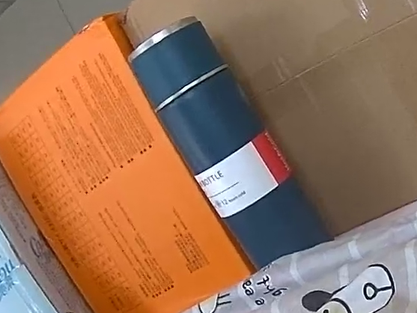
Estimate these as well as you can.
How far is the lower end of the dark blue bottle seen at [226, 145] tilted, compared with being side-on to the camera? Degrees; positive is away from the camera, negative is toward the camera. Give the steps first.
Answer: Ends: lower [297, 260]; upper [160, 30]
Axis, upper to lower (right, down, forward): [0.53, 0.85, 0.06]
Result: 4
